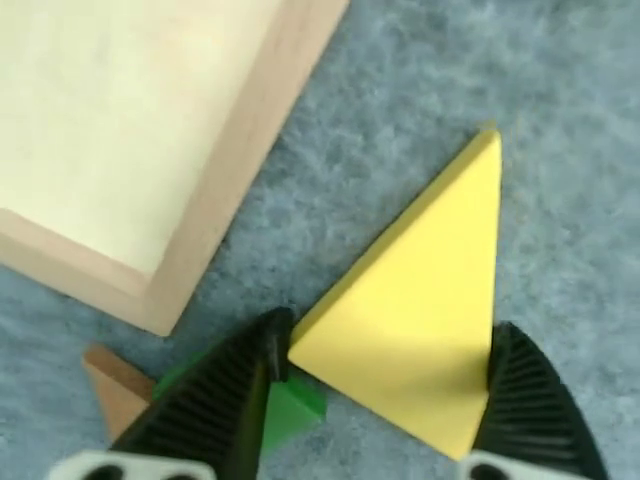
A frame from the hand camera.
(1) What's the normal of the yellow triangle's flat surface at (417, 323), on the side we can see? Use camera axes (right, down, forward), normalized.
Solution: x=-0.08, y=0.46, z=-0.89
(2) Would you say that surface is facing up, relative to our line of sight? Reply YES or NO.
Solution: NO
